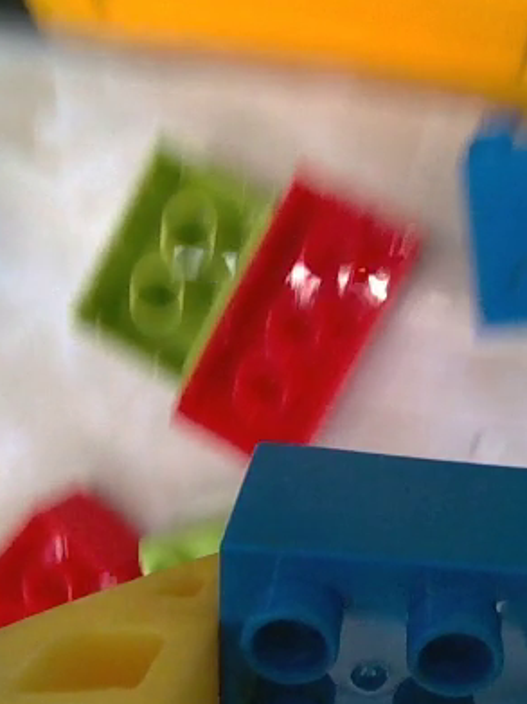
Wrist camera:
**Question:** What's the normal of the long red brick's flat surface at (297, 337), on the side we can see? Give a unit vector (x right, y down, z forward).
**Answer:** [-0.33, 0.10, -0.94]

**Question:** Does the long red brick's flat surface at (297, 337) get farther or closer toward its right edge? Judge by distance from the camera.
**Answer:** Closer.

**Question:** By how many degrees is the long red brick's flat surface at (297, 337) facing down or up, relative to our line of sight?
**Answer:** Down by 5°.

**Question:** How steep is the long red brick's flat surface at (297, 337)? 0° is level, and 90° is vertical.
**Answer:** 2°.

